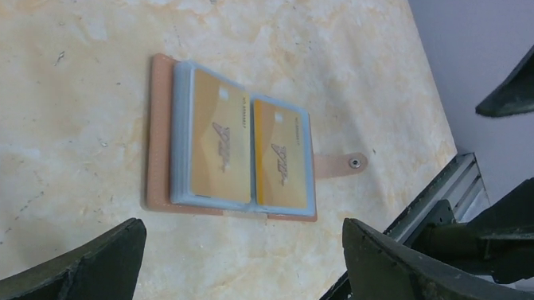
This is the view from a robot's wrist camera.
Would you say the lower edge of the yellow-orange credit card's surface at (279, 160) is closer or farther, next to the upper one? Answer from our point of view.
Closer.

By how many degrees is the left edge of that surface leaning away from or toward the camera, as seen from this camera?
Toward by 45 degrees.

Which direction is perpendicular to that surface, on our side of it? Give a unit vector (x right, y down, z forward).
x=0.66, y=-0.25, z=-0.71

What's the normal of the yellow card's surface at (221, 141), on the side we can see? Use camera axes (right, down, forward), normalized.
x=0.76, y=-0.22, z=-0.61

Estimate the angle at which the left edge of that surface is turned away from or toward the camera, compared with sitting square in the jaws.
Toward by 46 degrees.

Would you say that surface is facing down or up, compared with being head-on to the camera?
Up.

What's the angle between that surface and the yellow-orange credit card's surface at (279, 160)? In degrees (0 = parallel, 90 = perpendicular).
8 degrees.

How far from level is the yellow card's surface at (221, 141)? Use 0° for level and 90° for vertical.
6 degrees.

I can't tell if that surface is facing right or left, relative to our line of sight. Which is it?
Right.

